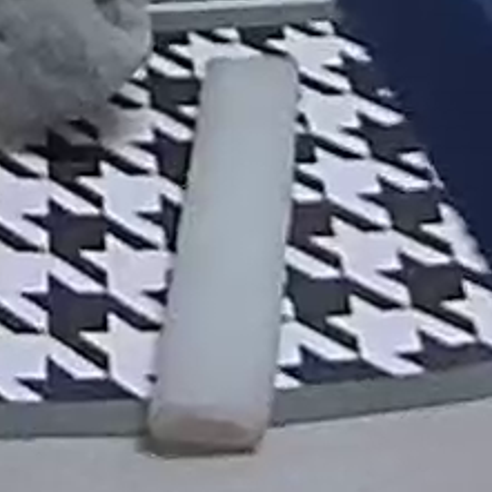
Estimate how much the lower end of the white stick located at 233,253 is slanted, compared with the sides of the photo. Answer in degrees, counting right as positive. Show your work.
Ends: lower 204,456; upper 253,47
Result: -7

